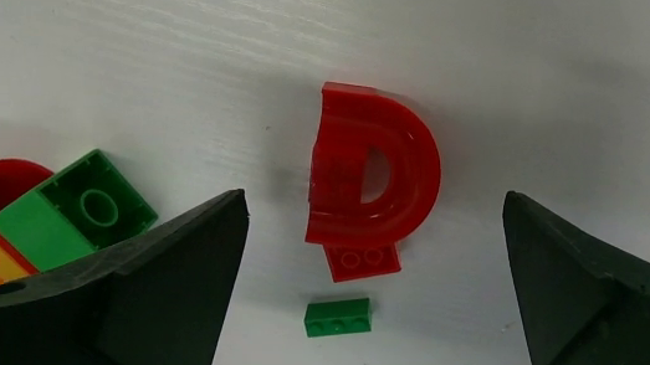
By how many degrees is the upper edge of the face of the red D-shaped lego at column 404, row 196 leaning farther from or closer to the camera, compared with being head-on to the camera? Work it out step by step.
Normal (right, down, forward): [-0.10, 0.22, -0.97]
Result: Closer to the camera by 15°

